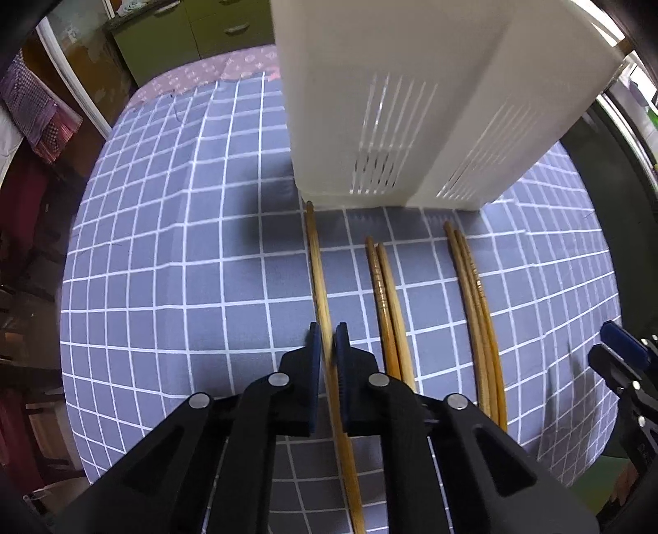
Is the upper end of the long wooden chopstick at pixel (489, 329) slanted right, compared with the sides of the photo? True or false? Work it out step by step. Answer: Ends: upper (459, 229); lower (503, 431)
Result: False
